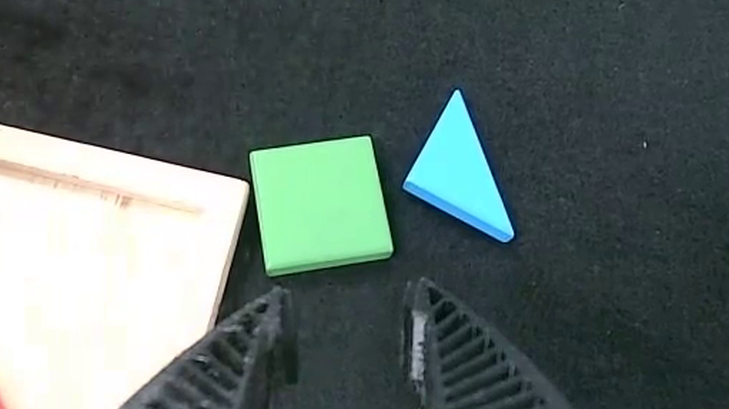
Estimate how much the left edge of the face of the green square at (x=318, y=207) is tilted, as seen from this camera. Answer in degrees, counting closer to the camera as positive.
1
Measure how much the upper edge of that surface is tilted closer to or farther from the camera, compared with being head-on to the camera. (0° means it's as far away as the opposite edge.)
19° farther
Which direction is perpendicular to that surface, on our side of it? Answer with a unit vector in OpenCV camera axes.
[0.08, -0.33, -0.94]
